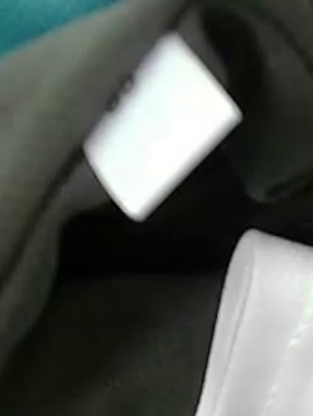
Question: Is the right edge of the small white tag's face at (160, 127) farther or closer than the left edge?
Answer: closer

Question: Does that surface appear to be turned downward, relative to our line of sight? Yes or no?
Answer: no

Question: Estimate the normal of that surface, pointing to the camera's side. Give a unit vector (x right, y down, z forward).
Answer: [-0.40, -0.27, -0.88]

